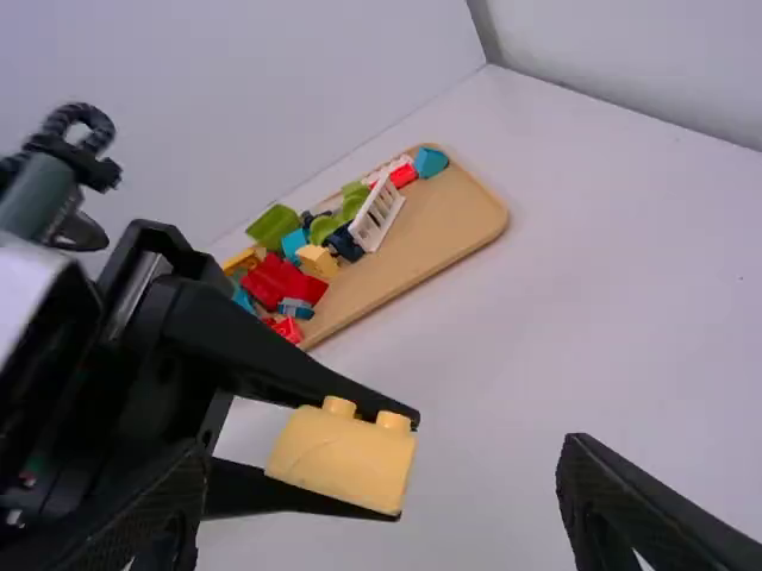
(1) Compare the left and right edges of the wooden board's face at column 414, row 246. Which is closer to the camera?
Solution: The right edge
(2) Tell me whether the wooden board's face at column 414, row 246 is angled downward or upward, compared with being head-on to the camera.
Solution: Upward
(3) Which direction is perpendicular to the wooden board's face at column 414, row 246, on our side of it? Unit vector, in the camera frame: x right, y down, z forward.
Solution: (-0.45, -0.67, -0.59)
